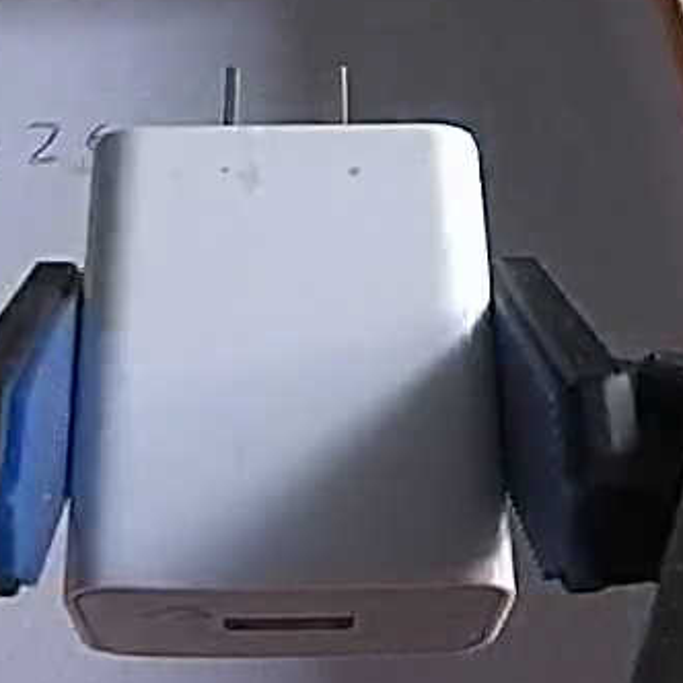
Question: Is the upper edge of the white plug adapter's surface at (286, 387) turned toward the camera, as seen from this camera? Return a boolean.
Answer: False

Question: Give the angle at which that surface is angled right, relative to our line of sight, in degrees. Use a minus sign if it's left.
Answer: 0

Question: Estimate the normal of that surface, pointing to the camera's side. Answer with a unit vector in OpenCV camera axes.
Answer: x=0.03, y=-0.45, z=-0.89

